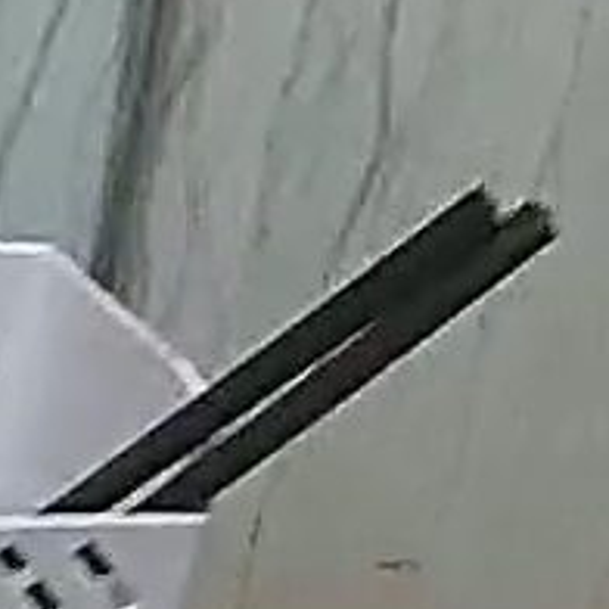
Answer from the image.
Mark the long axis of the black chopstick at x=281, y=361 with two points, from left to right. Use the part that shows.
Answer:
x=64, y=522 and x=494, y=199
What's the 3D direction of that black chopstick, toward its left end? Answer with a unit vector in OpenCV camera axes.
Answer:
[-0.77, 0.57, 0.29]
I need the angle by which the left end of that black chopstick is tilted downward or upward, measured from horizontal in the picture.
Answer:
downward by 37 degrees
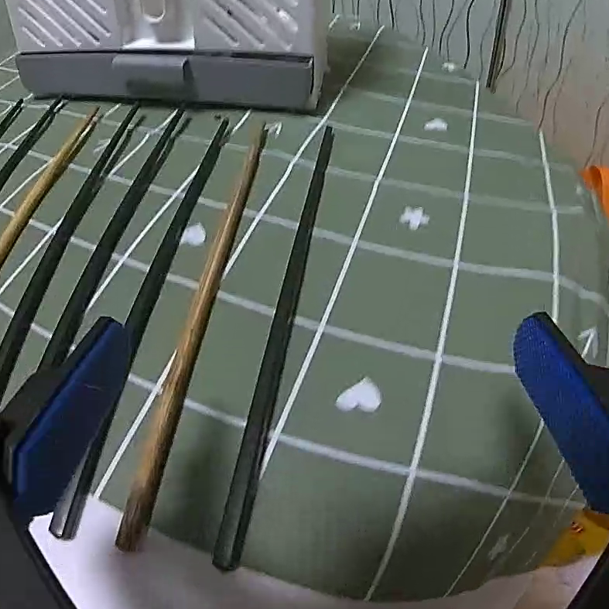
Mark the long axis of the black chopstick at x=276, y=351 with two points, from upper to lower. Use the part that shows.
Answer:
x=330, y=126 and x=224, y=570
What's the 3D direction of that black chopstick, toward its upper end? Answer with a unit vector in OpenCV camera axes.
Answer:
[0.17, -0.79, 0.58]
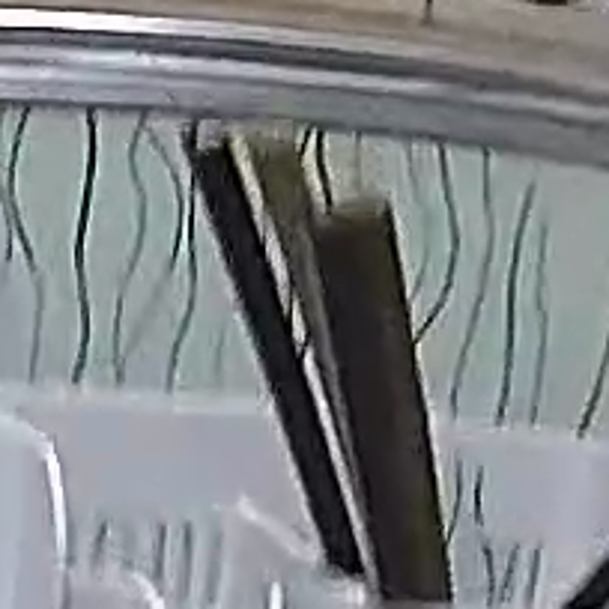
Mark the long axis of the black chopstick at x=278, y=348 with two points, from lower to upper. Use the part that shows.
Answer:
x=350, y=572 and x=201, y=126
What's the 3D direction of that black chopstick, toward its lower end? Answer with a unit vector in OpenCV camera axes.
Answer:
[0.23, 0.78, 0.58]
